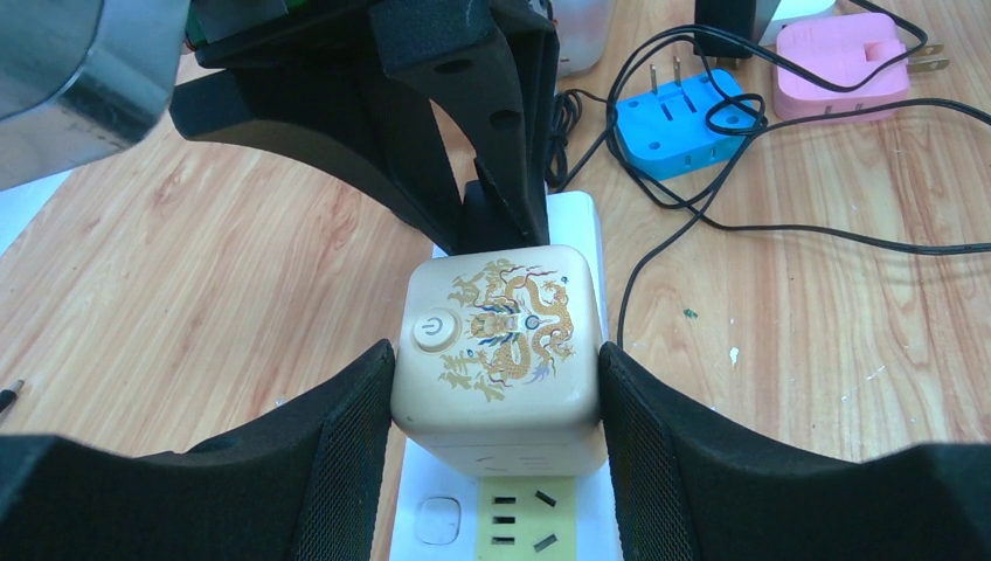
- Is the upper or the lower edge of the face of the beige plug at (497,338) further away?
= the upper edge
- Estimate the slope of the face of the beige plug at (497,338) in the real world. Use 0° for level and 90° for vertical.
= 5 deg
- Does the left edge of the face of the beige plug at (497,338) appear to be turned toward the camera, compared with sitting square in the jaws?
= no
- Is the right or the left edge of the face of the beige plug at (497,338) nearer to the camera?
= the right edge
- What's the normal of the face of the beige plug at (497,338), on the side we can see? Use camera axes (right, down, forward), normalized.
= x=-0.23, y=-0.50, z=-0.83
